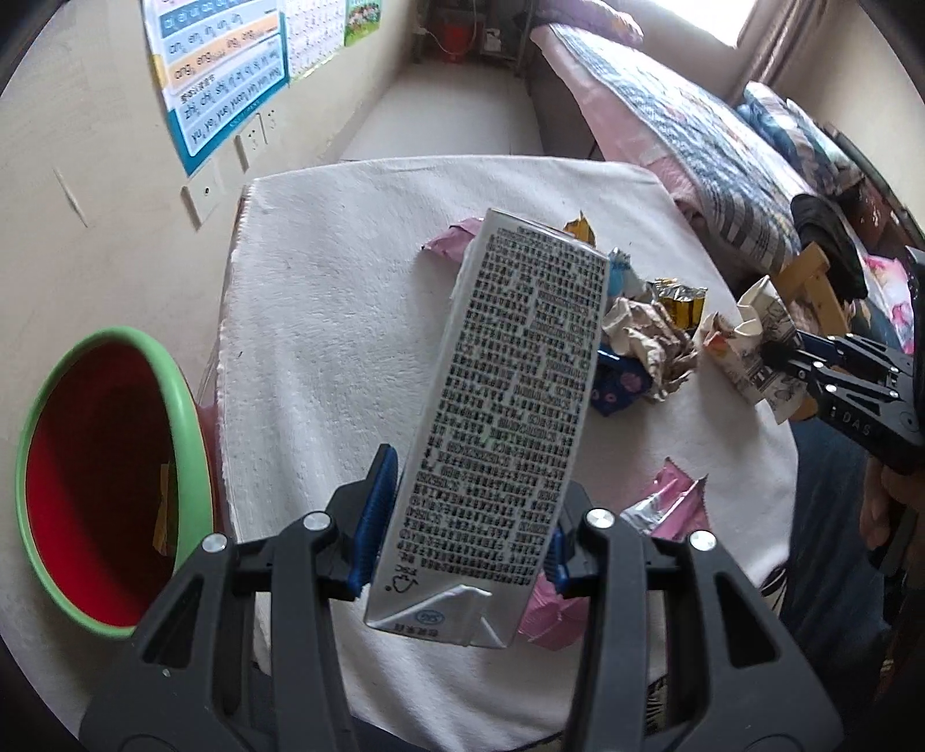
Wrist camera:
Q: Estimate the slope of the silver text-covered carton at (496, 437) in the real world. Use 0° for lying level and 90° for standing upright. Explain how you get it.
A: Ends: upper (547, 219); lower (431, 648)
Axis, lower to upper (right, down, forward): (0.27, -0.94, 0.20)
Up: (0.16, -0.40, -0.90)
Result: 14 degrees
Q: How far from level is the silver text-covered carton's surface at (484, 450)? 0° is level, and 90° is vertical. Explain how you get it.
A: Normal (right, down, forward): (0.10, -0.18, -0.98)
Up: (0.16, -0.40, -0.90)
Result: 14 degrees
